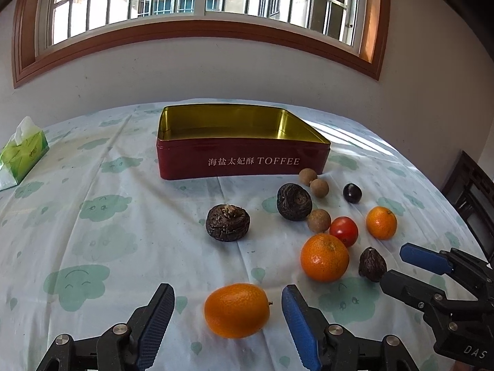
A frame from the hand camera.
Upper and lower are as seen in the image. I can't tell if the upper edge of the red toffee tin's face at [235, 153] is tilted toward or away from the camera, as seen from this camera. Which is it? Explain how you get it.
Normal (right, down, forward): (0.28, 0.55, -0.79)
Result: toward the camera

